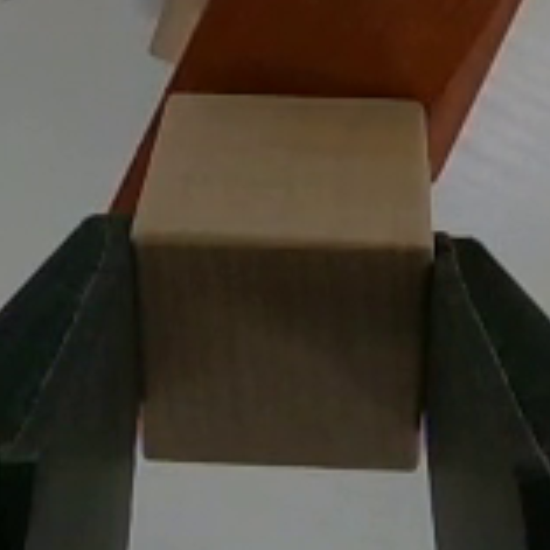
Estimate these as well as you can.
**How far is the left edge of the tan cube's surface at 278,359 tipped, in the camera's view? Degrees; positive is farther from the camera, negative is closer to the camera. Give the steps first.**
Normal (right, down, forward): x=-0.05, y=0.57, z=-0.82
Result: 4

